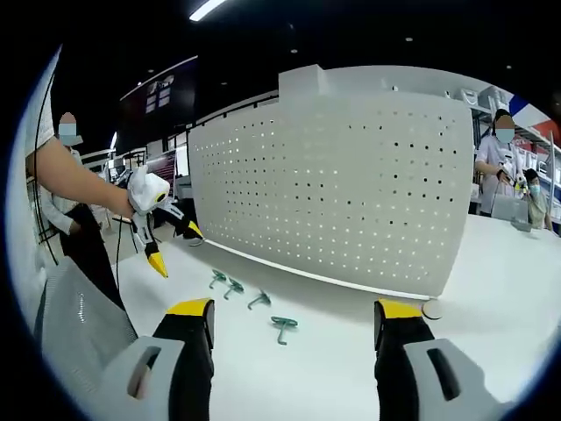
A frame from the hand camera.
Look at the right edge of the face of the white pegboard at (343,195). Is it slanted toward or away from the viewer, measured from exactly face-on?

toward the viewer

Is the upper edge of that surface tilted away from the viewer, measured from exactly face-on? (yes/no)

no

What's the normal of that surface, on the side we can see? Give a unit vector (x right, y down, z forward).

(-0.55, 0.26, -0.80)

